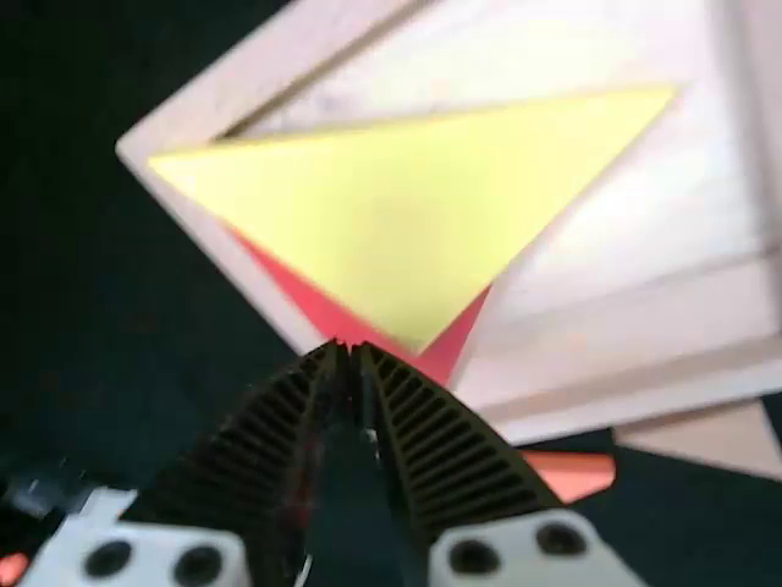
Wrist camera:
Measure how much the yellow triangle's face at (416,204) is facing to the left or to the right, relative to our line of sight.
5 deg left.
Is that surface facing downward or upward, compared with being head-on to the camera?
Down.
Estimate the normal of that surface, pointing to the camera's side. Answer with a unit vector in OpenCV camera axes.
x=-0.12, y=0.62, z=-0.78
